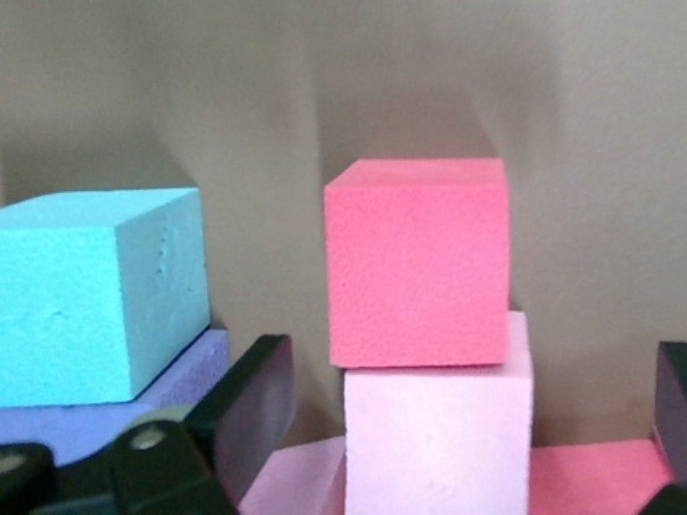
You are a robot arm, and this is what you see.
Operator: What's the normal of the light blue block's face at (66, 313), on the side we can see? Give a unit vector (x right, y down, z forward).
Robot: [-0.18, 0.30, -0.94]
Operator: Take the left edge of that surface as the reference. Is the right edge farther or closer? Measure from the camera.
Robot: Closer
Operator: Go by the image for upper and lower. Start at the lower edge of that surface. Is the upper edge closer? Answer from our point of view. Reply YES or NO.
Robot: YES
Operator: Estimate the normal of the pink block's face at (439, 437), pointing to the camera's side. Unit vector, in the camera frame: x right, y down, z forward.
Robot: [-0.17, 0.35, -0.92]
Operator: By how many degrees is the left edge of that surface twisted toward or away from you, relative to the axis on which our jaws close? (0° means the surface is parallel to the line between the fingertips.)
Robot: 5 degrees toward me
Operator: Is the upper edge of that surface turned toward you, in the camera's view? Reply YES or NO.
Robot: YES
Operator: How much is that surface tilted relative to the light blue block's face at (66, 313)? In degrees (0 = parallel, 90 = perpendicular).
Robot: 3 degrees
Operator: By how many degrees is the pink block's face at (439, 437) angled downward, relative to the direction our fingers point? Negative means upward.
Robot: 5
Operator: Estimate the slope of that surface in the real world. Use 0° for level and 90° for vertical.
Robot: 4 degrees
